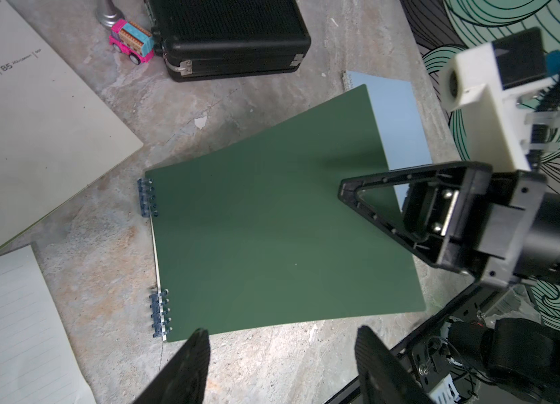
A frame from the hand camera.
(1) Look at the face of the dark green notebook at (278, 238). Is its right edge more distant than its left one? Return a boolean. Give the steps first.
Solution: Normal (right, down, forward): x=-0.39, y=-0.11, z=-0.91
Result: false
